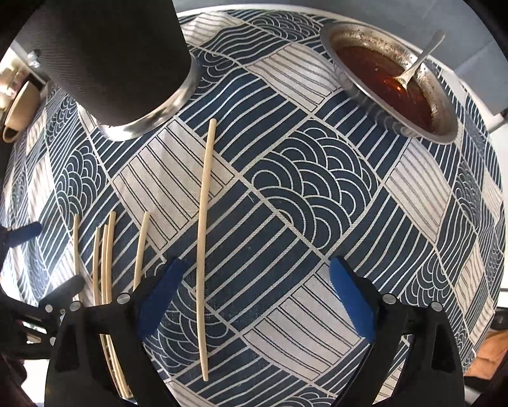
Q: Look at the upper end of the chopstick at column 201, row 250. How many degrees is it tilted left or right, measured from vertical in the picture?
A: Right by 2 degrees
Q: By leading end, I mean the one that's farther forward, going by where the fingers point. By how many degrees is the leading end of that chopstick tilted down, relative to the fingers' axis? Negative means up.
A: -66
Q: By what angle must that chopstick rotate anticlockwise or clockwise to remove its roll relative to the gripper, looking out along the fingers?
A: Turn it anticlockwise by 2 degrees
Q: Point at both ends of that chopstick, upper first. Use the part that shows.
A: column 213, row 118 and column 205, row 381
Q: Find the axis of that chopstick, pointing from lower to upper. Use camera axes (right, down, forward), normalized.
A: (0.04, -0.98, 0.17)
